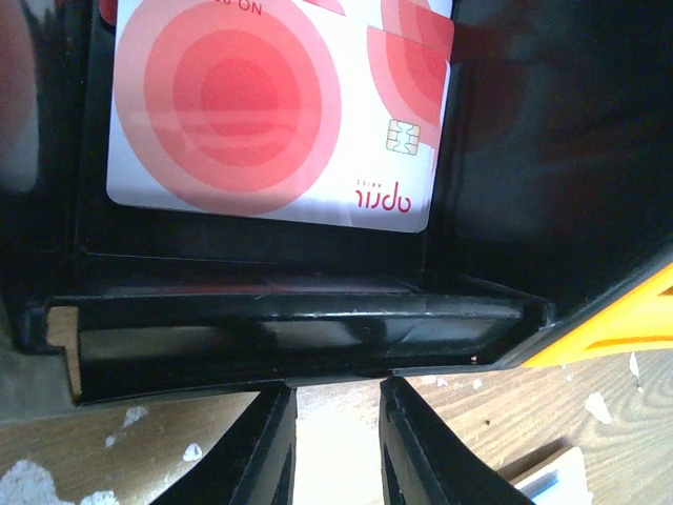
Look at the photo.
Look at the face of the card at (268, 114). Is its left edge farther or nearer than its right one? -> Nearer
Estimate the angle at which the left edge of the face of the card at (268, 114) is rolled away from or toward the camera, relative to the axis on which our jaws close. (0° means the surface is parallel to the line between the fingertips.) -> 25° toward
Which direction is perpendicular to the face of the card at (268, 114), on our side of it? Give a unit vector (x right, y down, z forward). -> (0.42, 0.11, -0.90)
